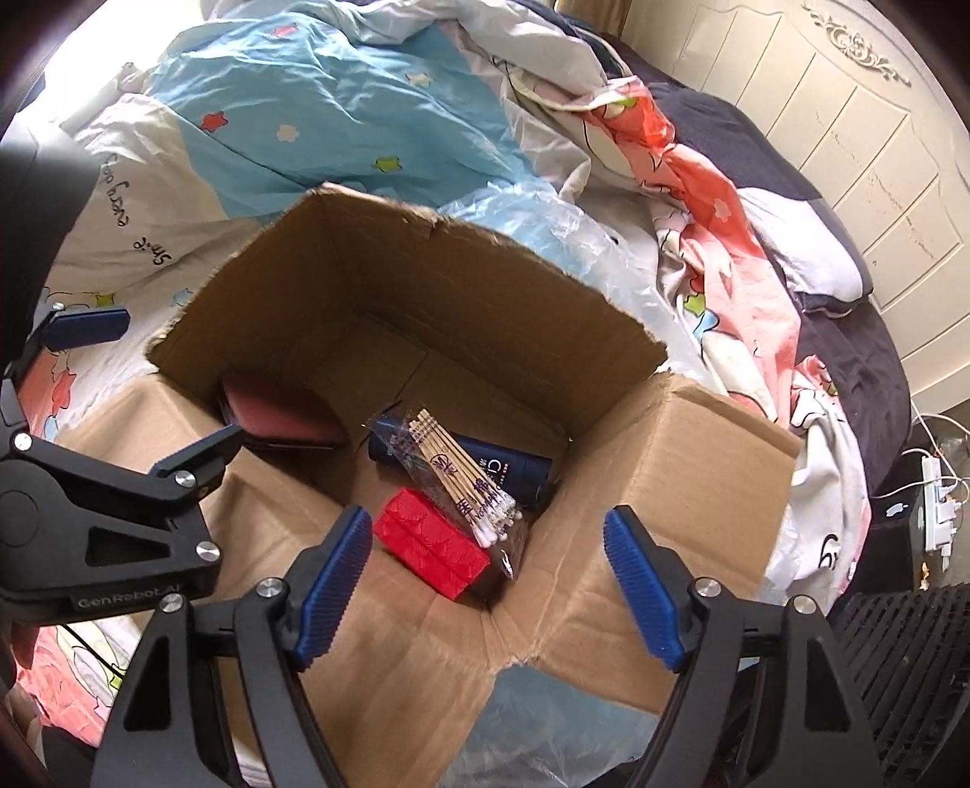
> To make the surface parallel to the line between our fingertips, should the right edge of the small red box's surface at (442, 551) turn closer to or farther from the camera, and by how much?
0°
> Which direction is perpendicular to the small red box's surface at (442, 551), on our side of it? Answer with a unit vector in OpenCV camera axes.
x=0.01, y=-0.34, z=-0.94
